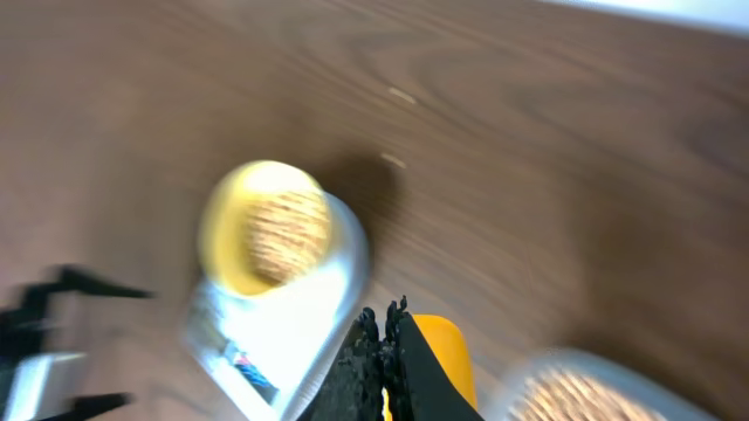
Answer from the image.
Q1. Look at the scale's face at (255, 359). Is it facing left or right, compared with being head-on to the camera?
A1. left

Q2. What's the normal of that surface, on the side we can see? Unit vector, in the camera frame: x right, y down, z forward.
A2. x=-0.43, y=-0.12, z=-0.89

